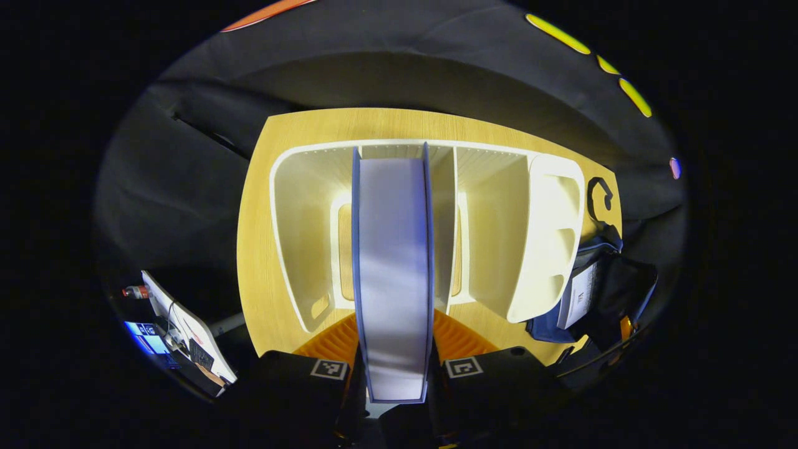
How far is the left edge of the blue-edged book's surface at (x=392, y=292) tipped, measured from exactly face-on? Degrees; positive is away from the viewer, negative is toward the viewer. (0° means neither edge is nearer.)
4
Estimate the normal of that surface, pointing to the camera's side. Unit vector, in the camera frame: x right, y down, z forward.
(-0.04, -0.15, -0.99)
